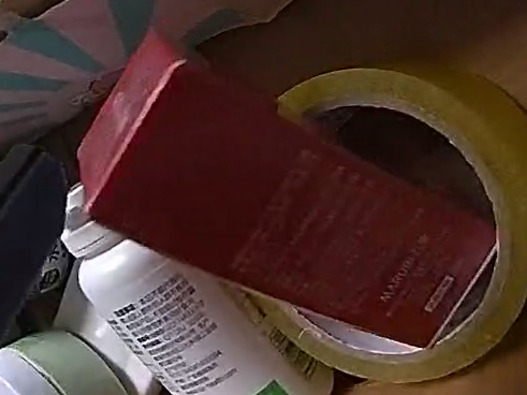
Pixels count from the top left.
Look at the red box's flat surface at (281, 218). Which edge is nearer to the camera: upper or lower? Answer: Upper
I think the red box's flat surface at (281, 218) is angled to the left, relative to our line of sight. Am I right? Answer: No
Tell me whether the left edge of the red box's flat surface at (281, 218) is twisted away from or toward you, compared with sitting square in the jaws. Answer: Toward
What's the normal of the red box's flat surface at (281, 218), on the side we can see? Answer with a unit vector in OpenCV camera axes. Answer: x=0.28, y=0.41, z=-0.87
